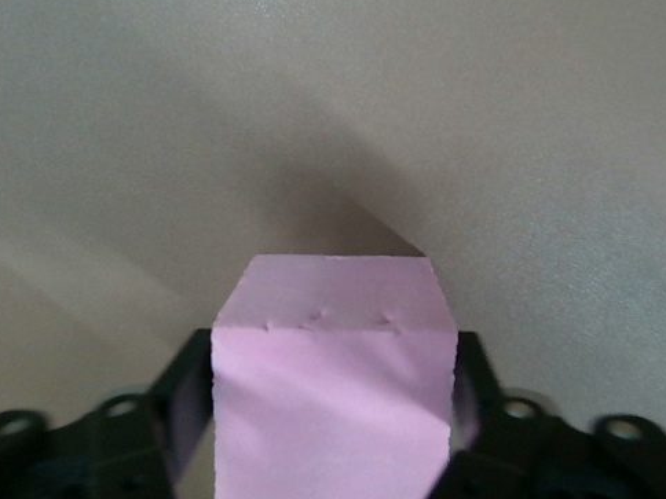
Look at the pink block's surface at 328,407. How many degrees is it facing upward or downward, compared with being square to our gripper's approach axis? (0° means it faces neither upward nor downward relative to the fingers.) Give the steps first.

Normal (right, down, forward): [-0.04, 0.28, -0.96]
Fingers: [0.07, -0.22, 0.97]
Result: 3 degrees down

